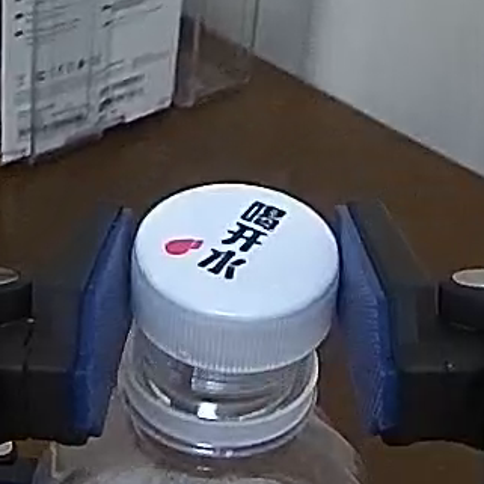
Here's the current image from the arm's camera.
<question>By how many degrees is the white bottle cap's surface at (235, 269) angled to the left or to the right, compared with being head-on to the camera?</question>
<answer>left by 2 degrees</answer>
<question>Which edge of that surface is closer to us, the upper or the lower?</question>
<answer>lower</answer>
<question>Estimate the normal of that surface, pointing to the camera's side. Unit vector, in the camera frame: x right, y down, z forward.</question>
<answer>x=-0.03, y=-0.60, z=-0.80</answer>
